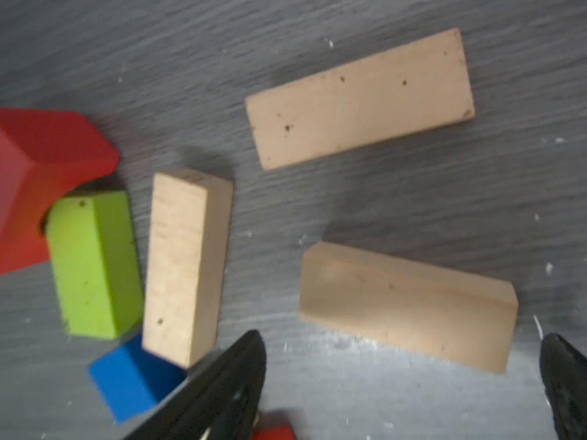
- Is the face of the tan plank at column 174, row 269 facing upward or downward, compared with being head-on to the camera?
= Down.
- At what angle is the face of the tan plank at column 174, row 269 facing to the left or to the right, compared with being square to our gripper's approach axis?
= 11° left.
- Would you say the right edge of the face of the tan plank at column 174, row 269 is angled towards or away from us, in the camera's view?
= Towards.
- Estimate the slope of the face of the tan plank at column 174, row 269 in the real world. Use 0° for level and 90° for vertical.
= 2°.
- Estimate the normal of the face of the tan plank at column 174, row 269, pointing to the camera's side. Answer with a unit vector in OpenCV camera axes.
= [-0.49, 0.29, -0.82]
